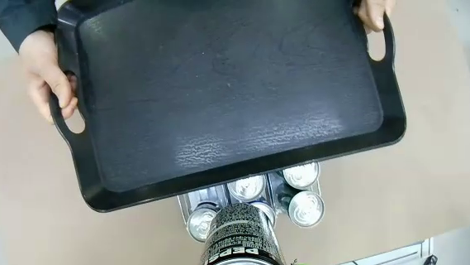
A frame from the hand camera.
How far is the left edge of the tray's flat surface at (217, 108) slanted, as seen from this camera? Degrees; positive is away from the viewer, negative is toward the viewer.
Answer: 4
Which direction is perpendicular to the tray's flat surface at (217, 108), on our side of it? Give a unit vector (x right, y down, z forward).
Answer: [-0.01, -0.04, -1.00]
